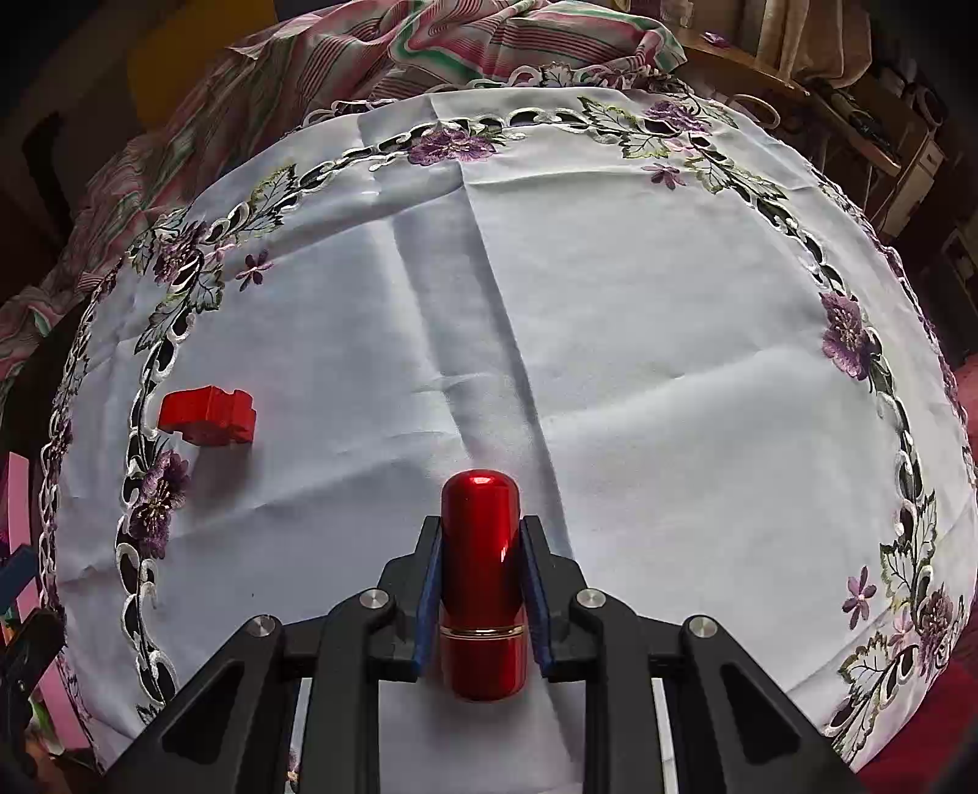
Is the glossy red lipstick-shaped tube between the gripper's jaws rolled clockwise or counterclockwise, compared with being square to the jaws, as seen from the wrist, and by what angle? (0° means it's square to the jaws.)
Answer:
1 deg counterclockwise
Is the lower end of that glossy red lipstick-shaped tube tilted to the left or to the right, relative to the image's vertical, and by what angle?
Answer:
1 deg to the right
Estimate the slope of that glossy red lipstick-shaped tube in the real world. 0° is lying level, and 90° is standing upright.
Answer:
2 deg
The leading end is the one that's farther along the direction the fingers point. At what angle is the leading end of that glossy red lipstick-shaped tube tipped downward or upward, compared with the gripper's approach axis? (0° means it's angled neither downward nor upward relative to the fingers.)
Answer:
59 deg upward
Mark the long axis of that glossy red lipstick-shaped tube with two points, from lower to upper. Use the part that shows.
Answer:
(484,700) and (480,469)
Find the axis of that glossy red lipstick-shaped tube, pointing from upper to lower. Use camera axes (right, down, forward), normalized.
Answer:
(0.03, 0.93, -0.36)
